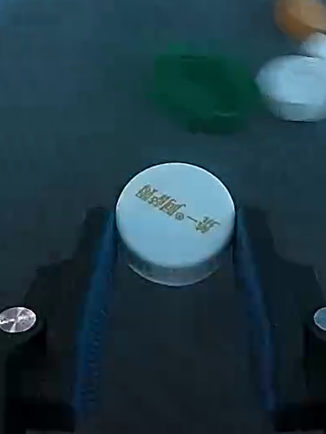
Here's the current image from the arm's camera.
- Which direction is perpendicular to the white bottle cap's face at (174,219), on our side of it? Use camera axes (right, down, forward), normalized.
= x=-0.01, y=-0.51, z=-0.86
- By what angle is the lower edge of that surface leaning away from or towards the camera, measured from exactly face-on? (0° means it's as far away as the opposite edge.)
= 30 deg towards the camera
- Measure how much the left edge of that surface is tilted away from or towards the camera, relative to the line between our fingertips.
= 1 deg away from the camera
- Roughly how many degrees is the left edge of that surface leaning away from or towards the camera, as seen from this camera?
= 0 deg
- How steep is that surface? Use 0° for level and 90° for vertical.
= 10 deg
